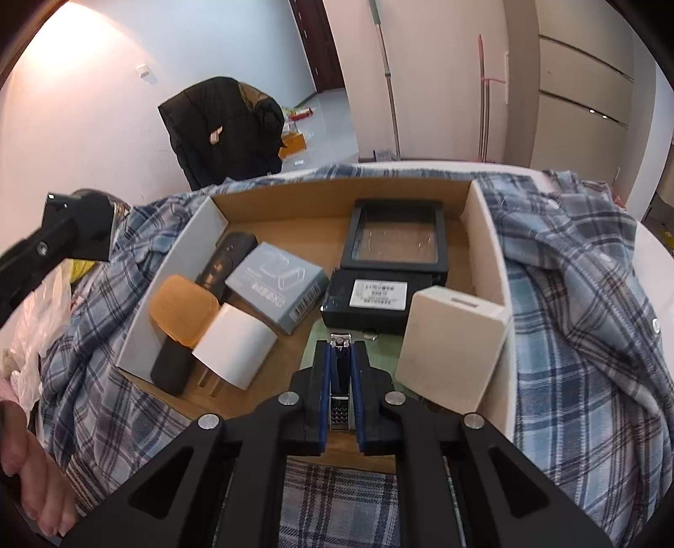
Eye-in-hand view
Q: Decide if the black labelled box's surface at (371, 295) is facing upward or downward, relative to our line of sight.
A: upward
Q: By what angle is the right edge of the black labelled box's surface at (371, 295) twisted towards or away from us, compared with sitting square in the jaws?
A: 11° towards us
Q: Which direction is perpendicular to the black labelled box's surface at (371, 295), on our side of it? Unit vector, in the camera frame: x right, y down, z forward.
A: [-0.19, -0.66, -0.73]
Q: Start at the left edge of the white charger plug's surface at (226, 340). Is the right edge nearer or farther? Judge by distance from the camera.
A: nearer
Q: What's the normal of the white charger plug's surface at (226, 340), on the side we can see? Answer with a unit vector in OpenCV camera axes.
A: [-0.19, -0.57, -0.80]
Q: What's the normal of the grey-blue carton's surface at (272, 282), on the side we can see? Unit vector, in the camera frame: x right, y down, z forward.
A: [-0.21, -0.59, -0.78]
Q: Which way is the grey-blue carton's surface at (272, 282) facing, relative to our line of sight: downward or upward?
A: upward
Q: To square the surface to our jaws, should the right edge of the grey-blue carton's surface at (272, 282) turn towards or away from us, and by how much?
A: turn it 13° away from us
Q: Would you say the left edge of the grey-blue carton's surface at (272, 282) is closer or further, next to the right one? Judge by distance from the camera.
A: further
